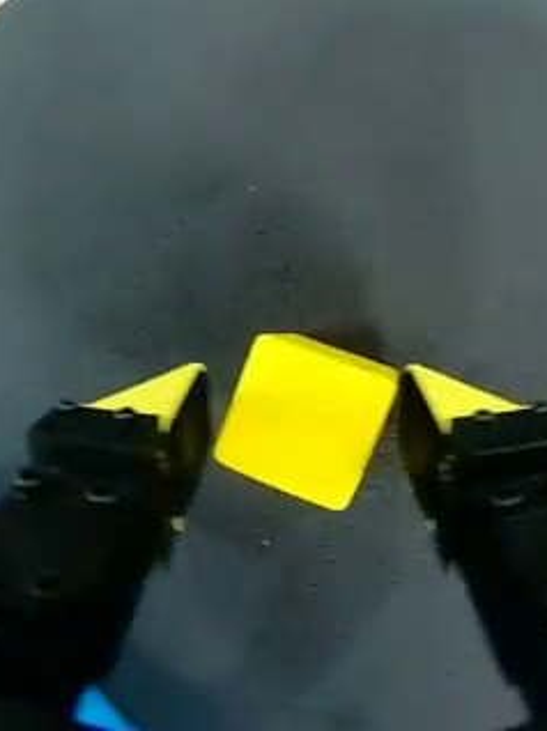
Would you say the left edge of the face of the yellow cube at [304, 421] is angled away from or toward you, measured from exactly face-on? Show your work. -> Normal (right, down, forward): (-0.25, 0.10, -0.96)
Result: Away.
